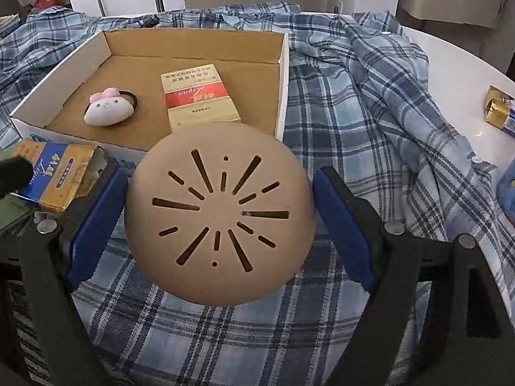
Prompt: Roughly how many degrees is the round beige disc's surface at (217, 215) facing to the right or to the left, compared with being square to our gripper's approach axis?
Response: left by 1 degree

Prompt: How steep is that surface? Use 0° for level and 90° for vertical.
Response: 23 degrees

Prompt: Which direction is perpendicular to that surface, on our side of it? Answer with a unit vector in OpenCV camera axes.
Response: [0.12, -0.17, -0.98]

